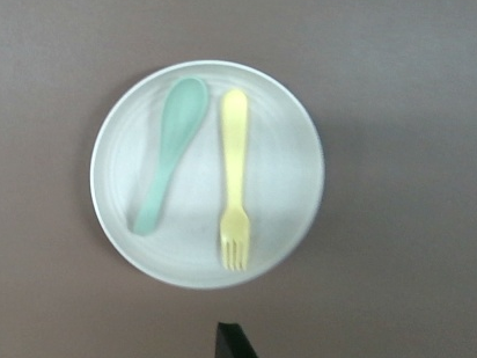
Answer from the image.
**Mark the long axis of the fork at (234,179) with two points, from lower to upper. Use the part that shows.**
(235,270) and (233,89)

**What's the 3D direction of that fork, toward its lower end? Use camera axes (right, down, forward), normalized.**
[0.01, 0.98, 0.18]

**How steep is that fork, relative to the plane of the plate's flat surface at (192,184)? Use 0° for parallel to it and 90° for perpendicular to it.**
1°.

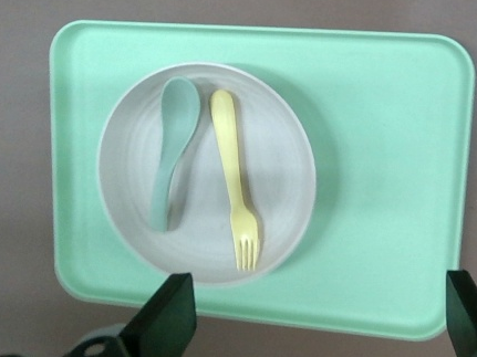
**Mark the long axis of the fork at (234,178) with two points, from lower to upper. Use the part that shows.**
(251,270) and (218,90)

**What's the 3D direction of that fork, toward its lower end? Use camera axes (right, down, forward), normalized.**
[0.19, 0.97, 0.17]

